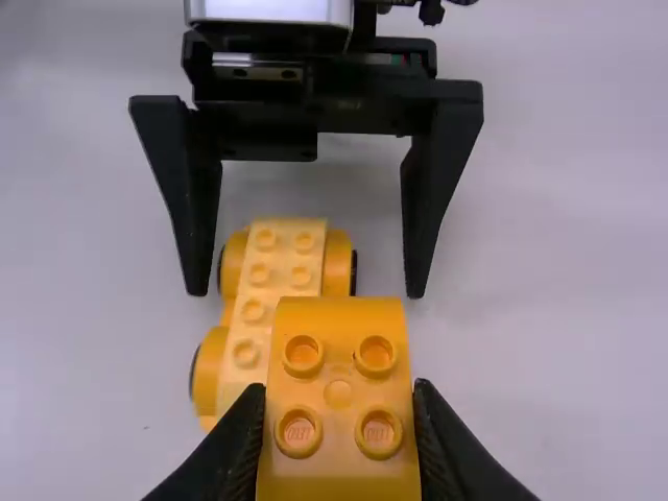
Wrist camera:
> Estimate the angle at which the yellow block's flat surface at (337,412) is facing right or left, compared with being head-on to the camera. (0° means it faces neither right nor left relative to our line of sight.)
1 degree right
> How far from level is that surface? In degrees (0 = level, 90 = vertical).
2 degrees
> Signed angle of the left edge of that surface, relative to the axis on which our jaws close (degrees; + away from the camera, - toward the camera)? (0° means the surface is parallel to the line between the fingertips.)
-2
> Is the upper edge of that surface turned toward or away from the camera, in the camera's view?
Away
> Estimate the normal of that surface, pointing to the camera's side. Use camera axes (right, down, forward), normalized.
[0.01, -0.52, -0.85]
